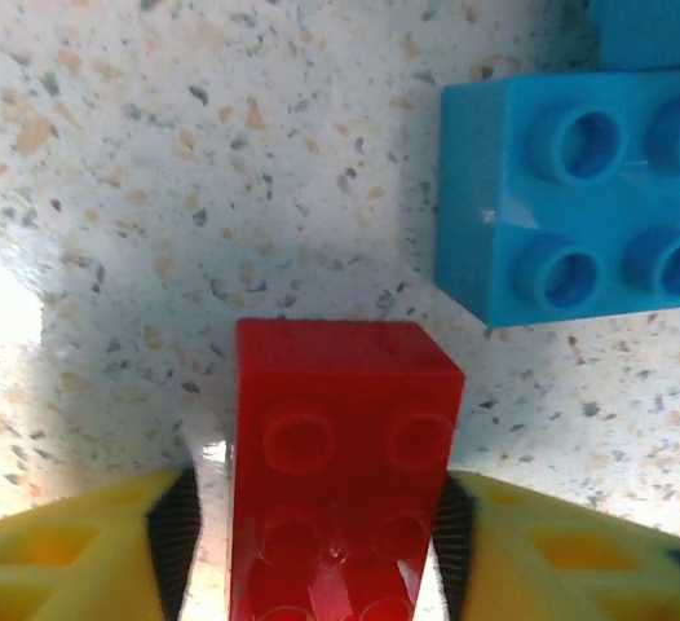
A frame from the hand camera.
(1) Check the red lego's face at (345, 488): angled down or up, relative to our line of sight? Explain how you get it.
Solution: Normal (right, down, forward): x=0.18, y=0.35, z=-0.92
Result: Down
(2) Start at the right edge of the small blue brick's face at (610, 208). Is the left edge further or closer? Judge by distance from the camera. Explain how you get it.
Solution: Normal (right, down, forward): x=0.15, y=0.35, z=-0.92
Result: Closer
